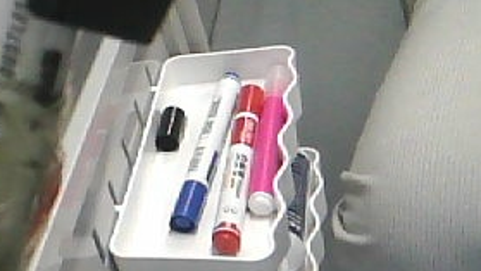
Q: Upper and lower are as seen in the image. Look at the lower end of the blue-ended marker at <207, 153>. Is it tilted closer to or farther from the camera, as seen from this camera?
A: Closer.
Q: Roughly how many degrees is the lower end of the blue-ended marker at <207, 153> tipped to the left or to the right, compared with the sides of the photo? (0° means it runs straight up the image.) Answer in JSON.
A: {"direction": "left", "degrees": 17}
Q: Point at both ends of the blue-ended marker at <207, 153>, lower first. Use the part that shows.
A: <182, 233> and <232, 72>
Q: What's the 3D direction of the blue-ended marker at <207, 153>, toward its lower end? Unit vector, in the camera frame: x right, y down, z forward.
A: [-0.16, 0.63, -0.76]
